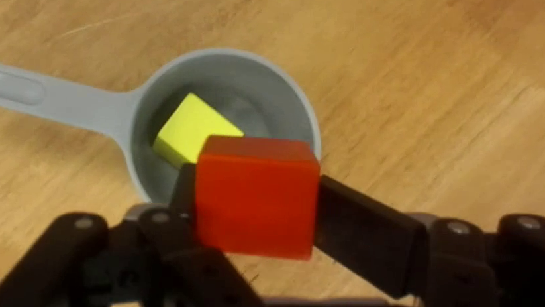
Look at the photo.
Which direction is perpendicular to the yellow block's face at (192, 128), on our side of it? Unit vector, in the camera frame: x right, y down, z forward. [0.15, -0.10, -0.98]
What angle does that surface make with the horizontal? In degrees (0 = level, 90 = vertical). 5°
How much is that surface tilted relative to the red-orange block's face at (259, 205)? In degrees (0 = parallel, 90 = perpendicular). 18°
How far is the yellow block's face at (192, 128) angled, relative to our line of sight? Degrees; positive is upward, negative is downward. 9
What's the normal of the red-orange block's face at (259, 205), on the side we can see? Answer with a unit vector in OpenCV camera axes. [0.02, 0.18, -0.98]
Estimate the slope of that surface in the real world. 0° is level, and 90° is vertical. 20°
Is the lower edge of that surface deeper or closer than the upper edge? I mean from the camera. deeper
